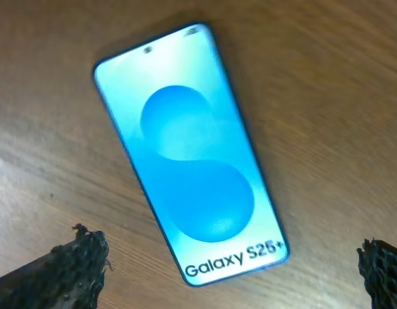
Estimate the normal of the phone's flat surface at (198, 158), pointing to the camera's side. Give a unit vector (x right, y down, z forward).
x=-0.17, y=0.19, z=-0.97
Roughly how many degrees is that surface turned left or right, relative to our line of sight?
left by 10°
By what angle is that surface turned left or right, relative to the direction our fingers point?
left by 2°
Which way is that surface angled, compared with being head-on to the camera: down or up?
down
